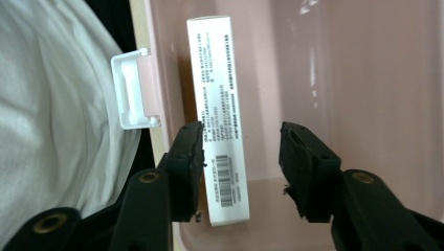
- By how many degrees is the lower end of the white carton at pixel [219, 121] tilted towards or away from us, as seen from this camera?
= 5 degrees away from us
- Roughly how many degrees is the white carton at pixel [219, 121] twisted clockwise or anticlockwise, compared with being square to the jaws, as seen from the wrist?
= 7 degrees anticlockwise
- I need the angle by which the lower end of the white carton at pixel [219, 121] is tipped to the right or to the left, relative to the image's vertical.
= 6 degrees to the right
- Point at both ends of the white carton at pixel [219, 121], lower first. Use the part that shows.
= [230, 224] and [207, 16]
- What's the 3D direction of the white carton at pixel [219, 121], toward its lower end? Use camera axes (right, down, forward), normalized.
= (0.11, 0.99, 0.09)
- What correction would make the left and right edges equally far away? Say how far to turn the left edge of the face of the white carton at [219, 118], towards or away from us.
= turn it 2 degrees towards us
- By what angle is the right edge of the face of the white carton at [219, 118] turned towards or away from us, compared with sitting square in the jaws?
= 2 degrees towards us
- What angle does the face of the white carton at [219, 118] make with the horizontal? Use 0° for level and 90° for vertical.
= 3 degrees
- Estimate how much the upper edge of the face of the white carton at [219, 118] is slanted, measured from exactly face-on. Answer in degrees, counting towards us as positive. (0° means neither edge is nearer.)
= 4
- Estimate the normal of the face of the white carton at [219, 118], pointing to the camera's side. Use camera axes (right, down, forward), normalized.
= (-0.02, 0.10, -1.00)
